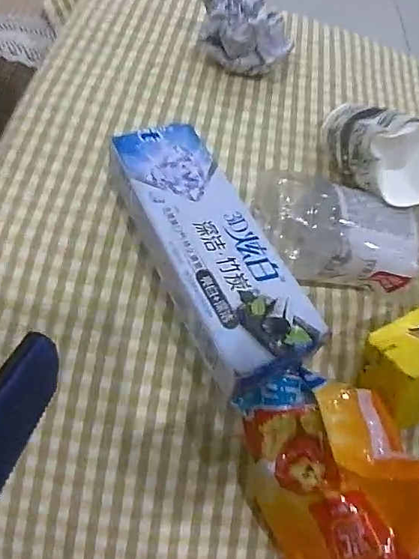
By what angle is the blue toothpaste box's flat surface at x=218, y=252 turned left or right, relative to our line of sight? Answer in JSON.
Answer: {"direction": "right", "degrees": 7}
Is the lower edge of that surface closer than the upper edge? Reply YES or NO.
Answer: YES
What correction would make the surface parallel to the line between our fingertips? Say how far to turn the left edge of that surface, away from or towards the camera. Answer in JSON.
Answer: {"turn": "away", "degrees": 8}
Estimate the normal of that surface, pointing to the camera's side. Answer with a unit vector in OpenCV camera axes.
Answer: (0.08, -0.52, -0.85)
